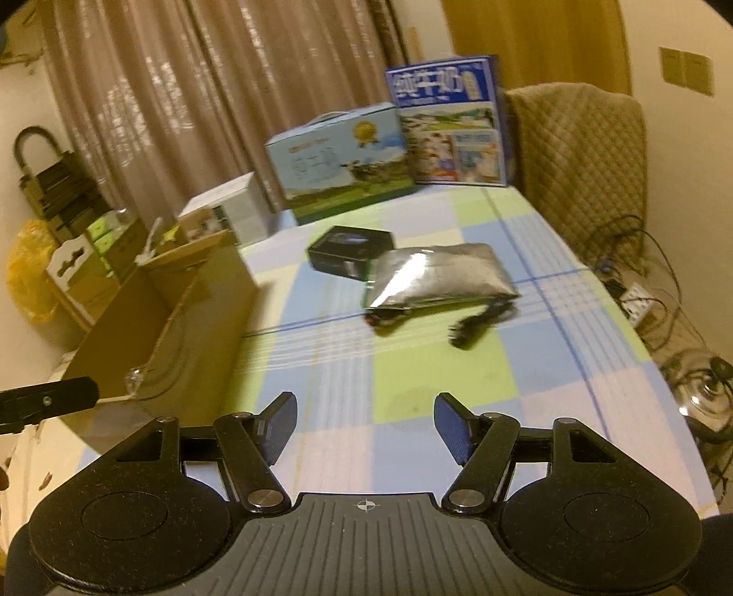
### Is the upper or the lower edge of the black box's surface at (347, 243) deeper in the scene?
the upper edge

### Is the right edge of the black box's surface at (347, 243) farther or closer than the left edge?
closer

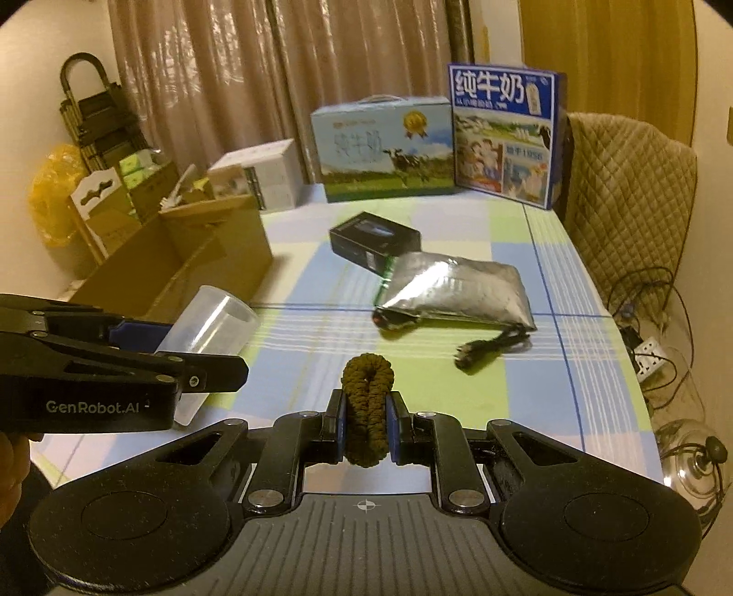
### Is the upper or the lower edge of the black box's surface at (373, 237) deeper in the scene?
the upper edge

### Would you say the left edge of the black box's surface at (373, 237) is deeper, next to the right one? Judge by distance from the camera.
yes

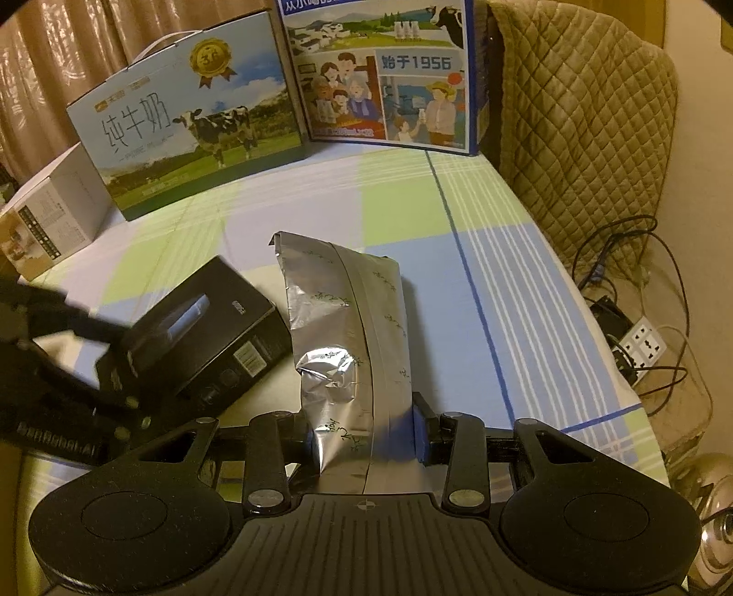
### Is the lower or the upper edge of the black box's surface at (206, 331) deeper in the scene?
the upper edge

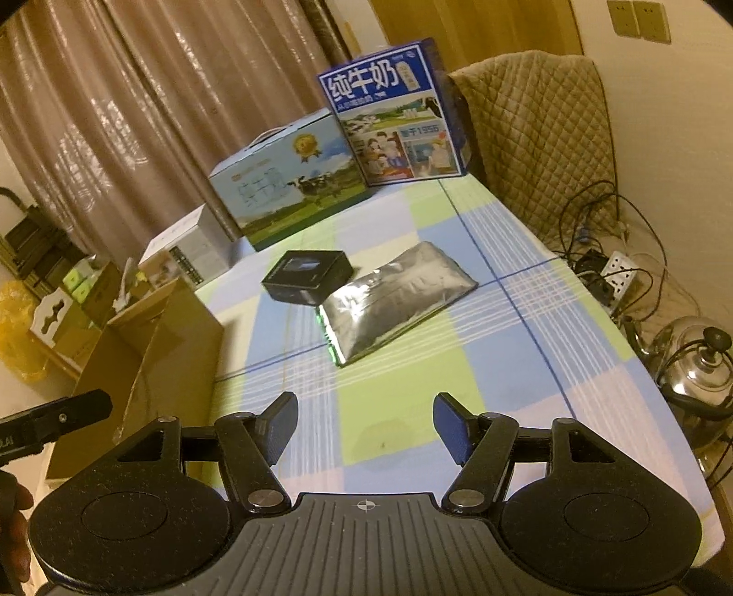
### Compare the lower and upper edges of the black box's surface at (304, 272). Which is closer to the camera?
the lower edge

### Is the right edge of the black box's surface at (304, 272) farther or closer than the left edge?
closer

